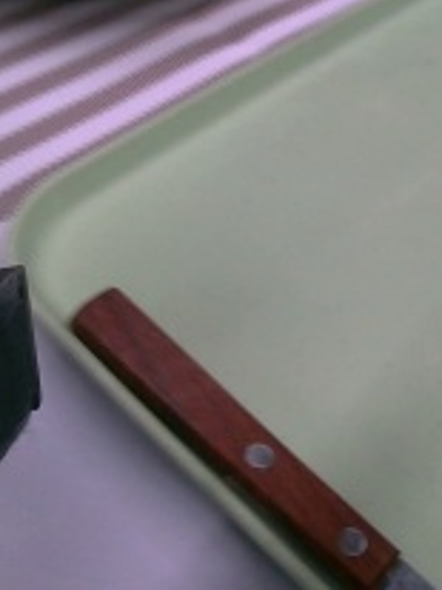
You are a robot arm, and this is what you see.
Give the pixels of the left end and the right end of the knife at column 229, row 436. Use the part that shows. column 85, row 304 and column 385, row 579
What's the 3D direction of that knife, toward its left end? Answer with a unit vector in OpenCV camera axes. [-0.72, -0.60, 0.35]
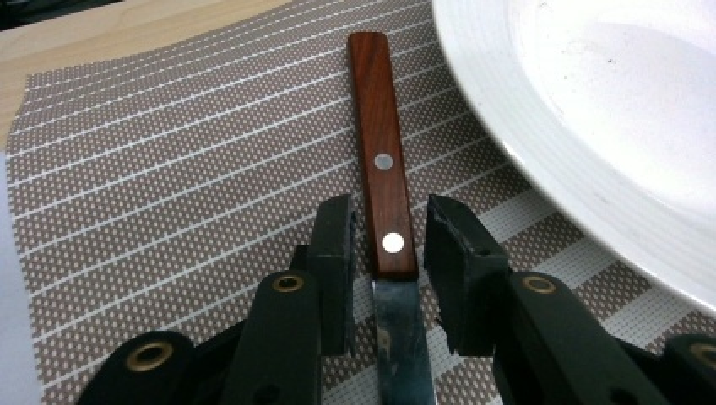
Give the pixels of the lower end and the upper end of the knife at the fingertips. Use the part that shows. column 410, row 404 and column 366, row 31
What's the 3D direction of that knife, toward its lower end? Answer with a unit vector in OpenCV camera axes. [0.08, 0.93, -0.36]
